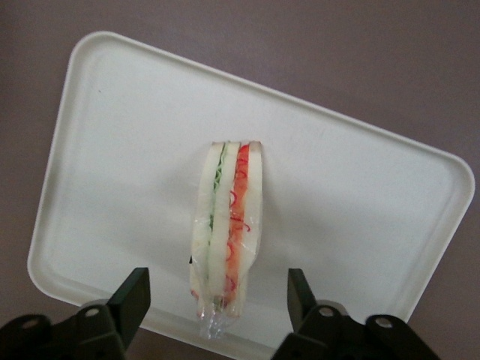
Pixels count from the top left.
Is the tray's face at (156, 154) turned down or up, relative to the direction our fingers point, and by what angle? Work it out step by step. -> Normal (right, down, forward): (-0.06, 0.17, -0.98)
Fingers: (0.00, -0.15, 0.99)
Result: Down by 1°.
